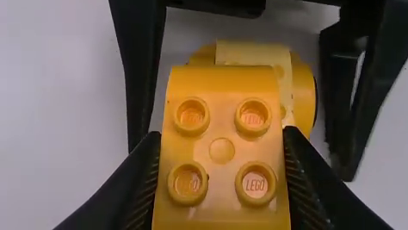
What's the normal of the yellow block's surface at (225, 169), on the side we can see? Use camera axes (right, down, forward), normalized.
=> [-0.01, -0.28, -0.96]
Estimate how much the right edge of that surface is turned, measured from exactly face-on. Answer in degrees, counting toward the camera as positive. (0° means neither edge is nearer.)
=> -3
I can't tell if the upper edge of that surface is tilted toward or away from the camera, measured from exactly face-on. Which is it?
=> Away
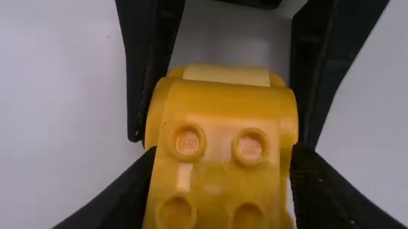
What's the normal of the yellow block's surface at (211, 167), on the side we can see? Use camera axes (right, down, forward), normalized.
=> [-0.01, -0.23, -0.97]
